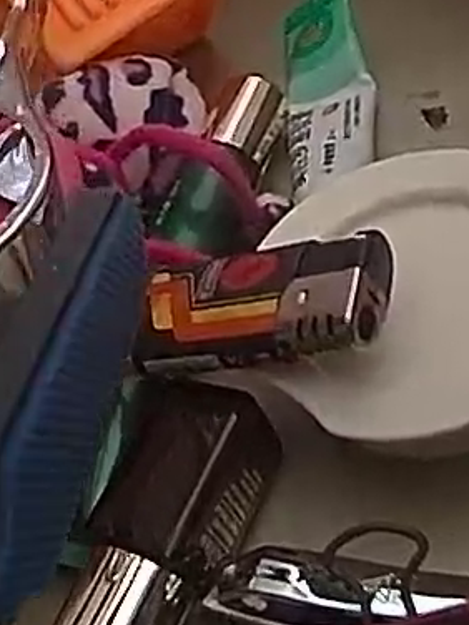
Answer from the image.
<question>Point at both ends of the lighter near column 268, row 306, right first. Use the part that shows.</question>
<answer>column 399, row 286 and column 136, row 323</answer>
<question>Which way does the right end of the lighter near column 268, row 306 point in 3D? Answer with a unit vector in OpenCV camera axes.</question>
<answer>[0.85, -0.12, -0.52]</answer>
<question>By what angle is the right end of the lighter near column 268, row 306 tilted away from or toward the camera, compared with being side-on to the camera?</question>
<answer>30 deg toward.</answer>
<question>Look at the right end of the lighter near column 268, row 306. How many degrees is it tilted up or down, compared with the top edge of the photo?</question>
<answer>8 deg up.</answer>
